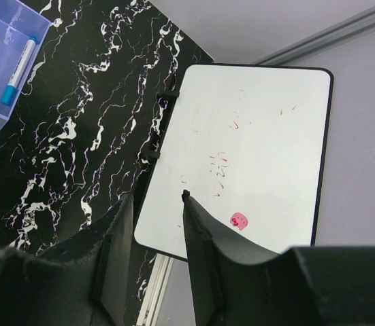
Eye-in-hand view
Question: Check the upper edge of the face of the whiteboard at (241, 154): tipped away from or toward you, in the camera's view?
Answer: Away from me

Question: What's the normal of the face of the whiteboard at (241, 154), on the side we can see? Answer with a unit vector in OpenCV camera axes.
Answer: (-0.19, -0.38, -0.91)

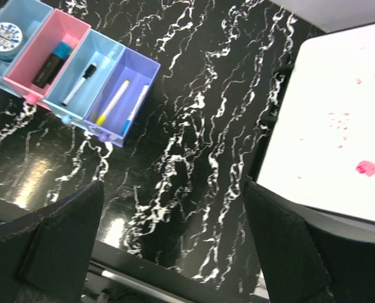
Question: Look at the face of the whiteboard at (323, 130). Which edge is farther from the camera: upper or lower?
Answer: The upper edge

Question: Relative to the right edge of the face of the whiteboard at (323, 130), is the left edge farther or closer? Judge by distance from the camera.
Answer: Farther

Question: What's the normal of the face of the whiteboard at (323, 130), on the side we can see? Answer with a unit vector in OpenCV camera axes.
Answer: (-0.59, -0.44, -0.68)

